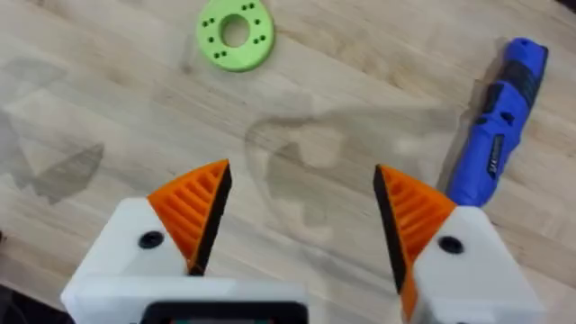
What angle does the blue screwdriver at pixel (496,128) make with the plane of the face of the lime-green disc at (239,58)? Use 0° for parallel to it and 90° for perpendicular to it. 4°.
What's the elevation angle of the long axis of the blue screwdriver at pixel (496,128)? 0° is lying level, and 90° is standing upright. 4°.
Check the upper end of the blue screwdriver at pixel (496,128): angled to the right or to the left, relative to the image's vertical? Right.
